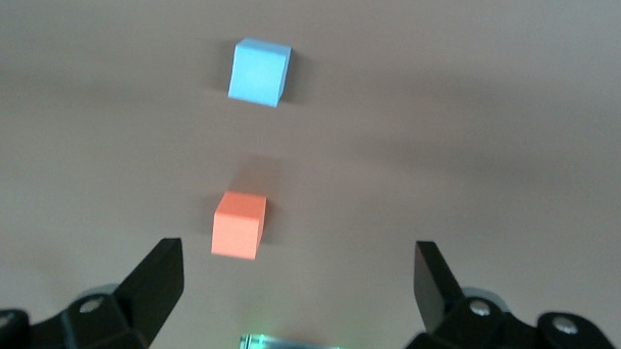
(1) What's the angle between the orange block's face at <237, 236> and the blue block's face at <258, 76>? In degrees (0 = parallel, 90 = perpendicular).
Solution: 2°
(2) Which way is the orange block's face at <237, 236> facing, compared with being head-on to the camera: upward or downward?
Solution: down
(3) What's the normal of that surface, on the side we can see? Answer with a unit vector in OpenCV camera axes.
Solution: (-0.06, 0.45, -0.89)
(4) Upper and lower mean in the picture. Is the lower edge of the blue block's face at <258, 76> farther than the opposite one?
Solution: yes
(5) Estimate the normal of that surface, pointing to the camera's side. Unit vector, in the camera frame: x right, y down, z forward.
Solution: (-0.03, 0.45, -0.89)
